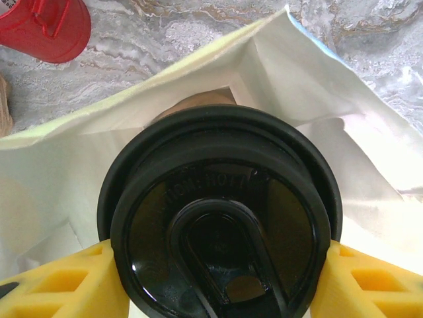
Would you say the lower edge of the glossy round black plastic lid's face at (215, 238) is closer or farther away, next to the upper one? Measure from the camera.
farther away
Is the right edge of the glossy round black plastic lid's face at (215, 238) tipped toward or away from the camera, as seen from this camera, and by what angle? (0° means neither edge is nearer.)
away by 1°
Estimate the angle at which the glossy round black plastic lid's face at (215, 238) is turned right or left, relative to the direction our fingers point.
right by 1°
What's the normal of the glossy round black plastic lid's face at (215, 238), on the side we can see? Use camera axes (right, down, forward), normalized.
[-0.01, 0.27, -0.96]
